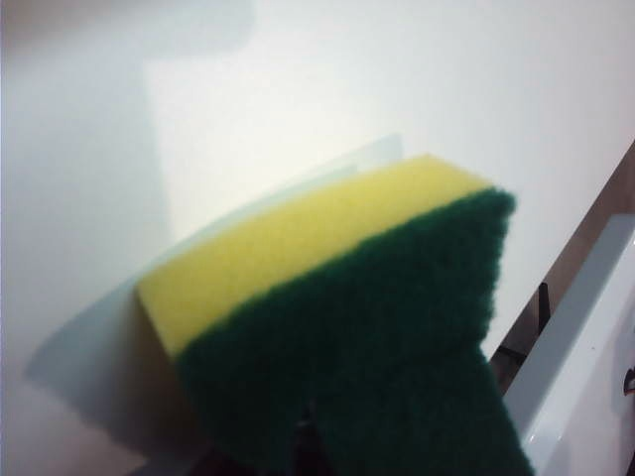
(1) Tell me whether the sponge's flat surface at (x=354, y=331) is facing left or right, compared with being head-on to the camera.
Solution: Right
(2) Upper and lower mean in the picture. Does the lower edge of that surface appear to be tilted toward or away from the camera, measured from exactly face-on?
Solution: Away
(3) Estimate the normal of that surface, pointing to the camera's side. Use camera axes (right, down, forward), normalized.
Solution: x=0.40, y=0.23, z=-0.89
